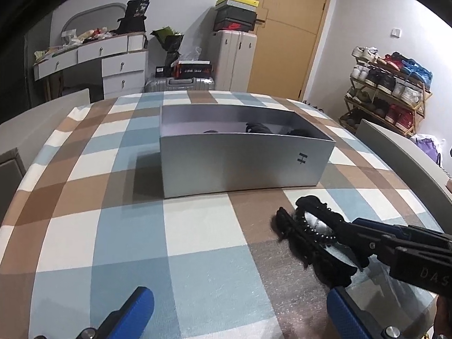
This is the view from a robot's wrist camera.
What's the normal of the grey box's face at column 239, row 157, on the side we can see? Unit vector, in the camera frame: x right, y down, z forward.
[0.27, 0.55, -0.79]
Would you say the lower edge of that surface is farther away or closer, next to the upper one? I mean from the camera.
farther away
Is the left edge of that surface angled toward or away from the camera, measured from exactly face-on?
toward the camera
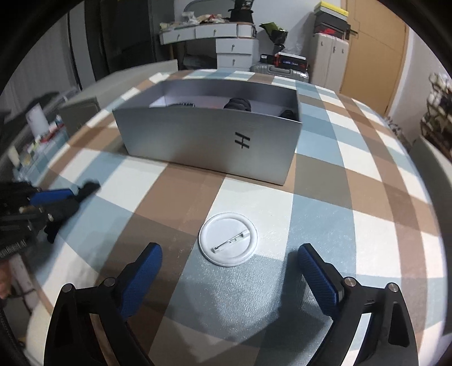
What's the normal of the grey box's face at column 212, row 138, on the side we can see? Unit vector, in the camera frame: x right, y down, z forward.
[-0.30, 0.70, -0.65]
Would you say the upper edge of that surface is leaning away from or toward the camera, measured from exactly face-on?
toward the camera
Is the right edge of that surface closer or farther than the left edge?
closer
